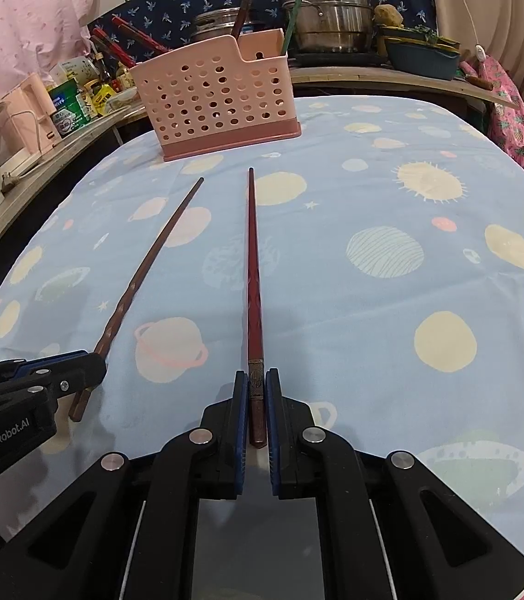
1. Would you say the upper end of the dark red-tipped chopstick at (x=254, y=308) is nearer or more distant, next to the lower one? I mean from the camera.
more distant
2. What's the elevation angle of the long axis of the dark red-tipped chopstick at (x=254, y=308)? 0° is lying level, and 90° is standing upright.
2°
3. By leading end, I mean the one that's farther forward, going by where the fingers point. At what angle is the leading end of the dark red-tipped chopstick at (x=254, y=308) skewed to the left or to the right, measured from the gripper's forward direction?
2° left
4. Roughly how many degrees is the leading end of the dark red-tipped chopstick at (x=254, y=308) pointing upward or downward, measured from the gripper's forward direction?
37° up
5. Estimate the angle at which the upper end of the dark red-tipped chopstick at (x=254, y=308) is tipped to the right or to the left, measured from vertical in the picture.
1° left
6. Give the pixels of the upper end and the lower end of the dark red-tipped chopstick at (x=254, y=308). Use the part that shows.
(x=251, y=168) and (x=257, y=447)
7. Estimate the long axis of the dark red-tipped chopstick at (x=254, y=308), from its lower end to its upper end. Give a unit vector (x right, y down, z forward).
x=-0.04, y=-0.76, z=0.65
